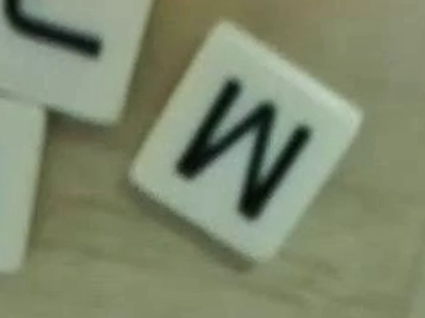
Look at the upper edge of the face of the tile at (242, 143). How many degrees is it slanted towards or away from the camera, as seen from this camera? towards by 6°
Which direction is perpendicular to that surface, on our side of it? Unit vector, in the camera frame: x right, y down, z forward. (-0.05, 0.12, -0.99)
